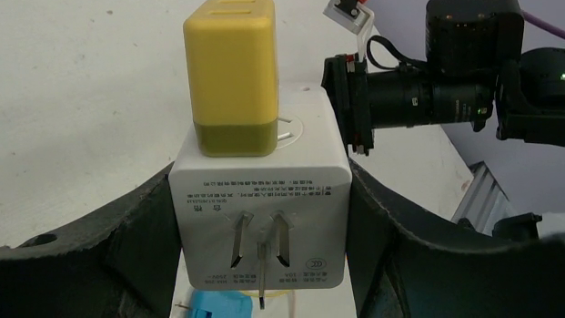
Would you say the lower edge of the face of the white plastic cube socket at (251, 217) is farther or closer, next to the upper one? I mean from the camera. farther
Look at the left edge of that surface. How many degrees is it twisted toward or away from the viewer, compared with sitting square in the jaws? 0°
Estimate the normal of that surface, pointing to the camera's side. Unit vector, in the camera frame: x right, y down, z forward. [0.00, 0.50, -0.87]
